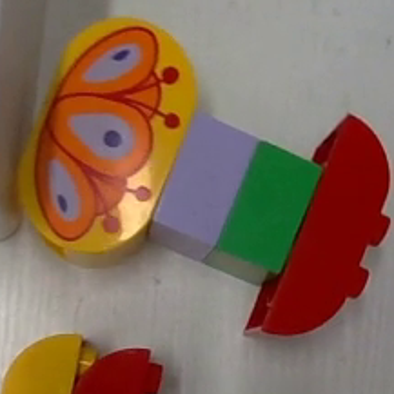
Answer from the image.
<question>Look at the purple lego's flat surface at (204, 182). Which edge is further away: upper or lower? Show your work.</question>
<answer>Normal (right, down, forward): x=0.09, y=-0.23, z=-0.97
Result: the upper edge</answer>
